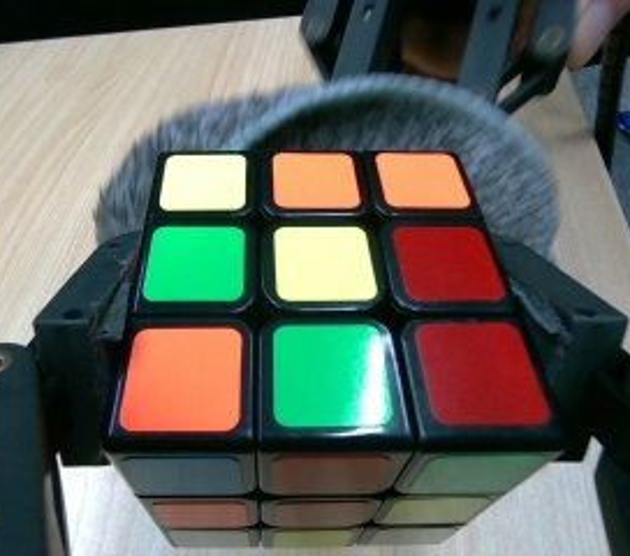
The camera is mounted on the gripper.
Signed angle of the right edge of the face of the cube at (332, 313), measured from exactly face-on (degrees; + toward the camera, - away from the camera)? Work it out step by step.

Normal (right, down, forward): (0.06, -0.57, -0.82)
Result: -6

